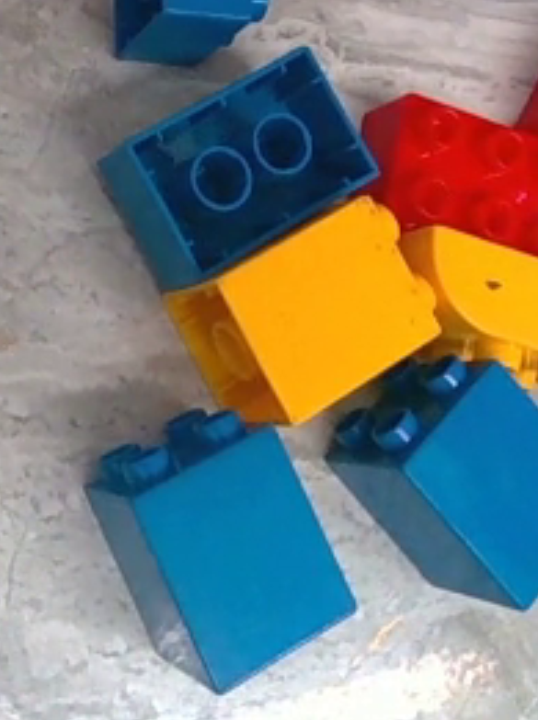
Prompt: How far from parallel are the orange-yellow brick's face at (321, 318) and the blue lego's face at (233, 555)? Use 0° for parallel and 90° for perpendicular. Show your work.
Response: Normal (right, down, forward): x=0.41, y=-0.07, z=-0.91
Other normal: x=0.38, y=-0.05, z=-0.92
Result: 2°

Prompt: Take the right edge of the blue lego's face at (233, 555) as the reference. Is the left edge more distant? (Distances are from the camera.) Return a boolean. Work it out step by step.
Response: Normal (right, down, forward): x=0.38, y=-0.05, z=-0.92
Result: false

